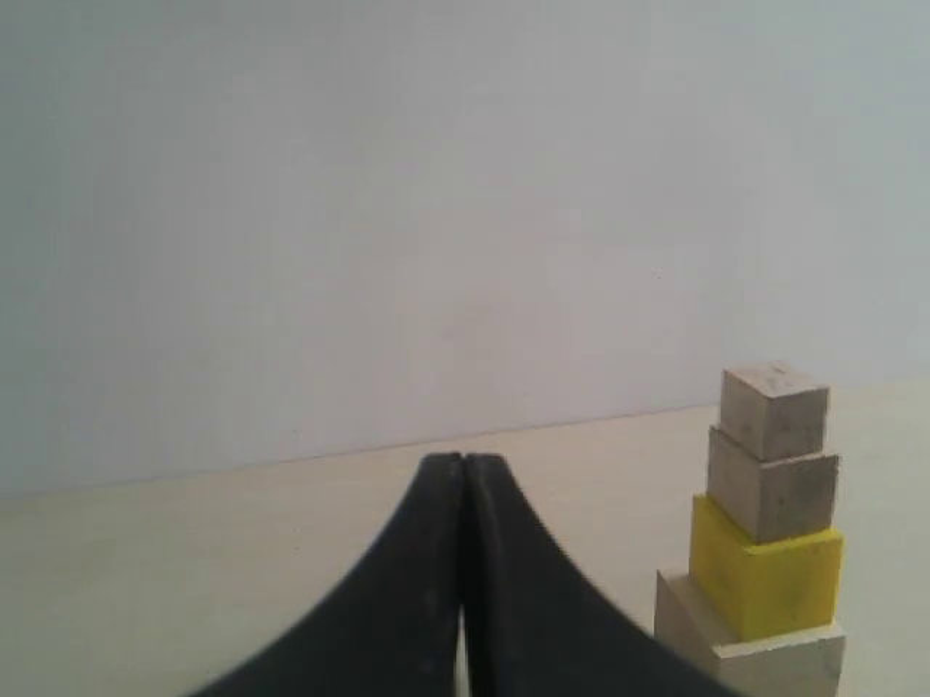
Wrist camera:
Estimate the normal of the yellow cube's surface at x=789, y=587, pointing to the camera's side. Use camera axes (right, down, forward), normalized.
[0.16, 0.34, -0.93]
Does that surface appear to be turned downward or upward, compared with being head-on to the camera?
down
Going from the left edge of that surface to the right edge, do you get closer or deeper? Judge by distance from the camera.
deeper
